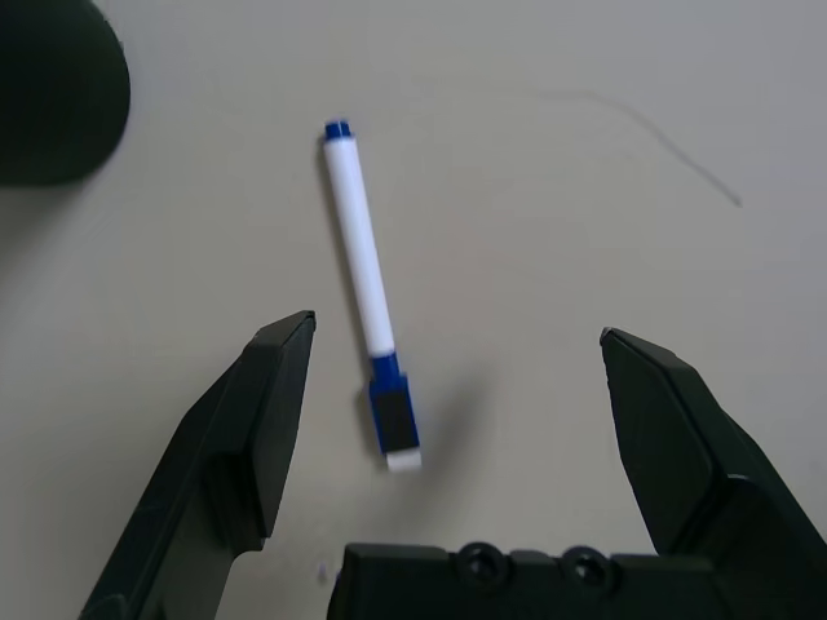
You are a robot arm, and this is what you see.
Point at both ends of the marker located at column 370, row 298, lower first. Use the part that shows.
column 405, row 471 and column 335, row 120
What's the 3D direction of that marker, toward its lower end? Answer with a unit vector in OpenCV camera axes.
[0.18, 0.97, 0.13]
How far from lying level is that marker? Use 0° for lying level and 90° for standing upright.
2 degrees
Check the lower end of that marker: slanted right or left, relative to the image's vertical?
right
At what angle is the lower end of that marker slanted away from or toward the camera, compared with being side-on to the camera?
6 degrees away
